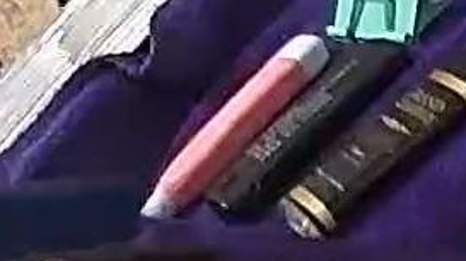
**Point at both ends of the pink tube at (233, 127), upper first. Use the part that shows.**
(319, 39) and (150, 218)

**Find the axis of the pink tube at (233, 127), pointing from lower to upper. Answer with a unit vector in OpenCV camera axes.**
[0.65, -0.67, 0.35]

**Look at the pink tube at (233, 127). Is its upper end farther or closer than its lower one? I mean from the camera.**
Farther.

